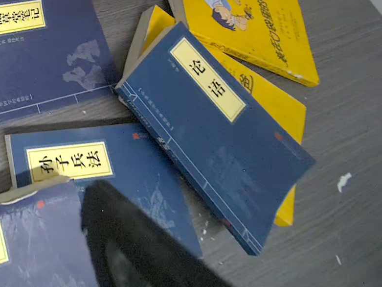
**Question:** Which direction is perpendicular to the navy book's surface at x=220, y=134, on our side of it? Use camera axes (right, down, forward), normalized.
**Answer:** x=0.71, y=-0.14, z=-0.69

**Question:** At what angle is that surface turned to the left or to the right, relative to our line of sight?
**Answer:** Right by 49°.

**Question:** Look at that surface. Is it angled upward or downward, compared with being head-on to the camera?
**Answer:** Up.

